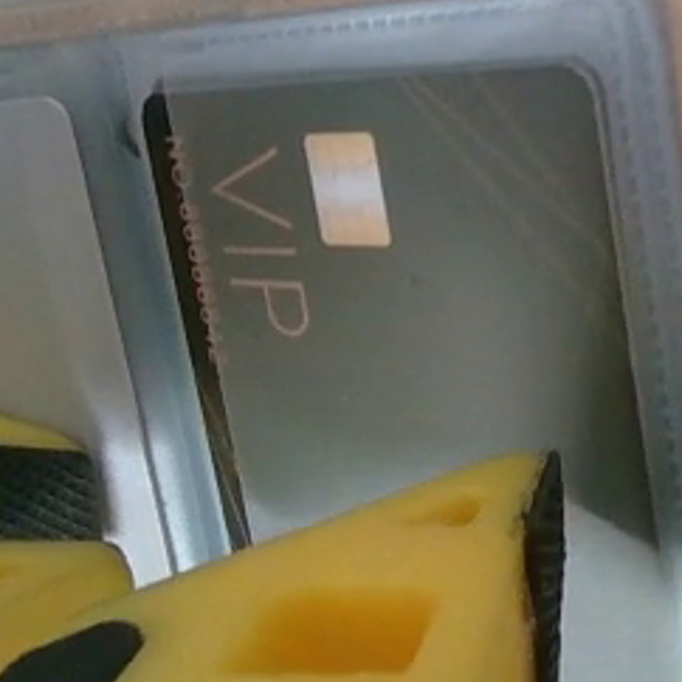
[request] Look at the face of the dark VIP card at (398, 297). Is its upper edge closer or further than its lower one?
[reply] closer
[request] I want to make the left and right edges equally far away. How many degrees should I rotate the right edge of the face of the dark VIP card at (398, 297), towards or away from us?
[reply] turn it 34 deg away from us
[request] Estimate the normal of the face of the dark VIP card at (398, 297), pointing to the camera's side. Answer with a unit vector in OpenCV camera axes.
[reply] [-0.56, 0.40, -0.73]
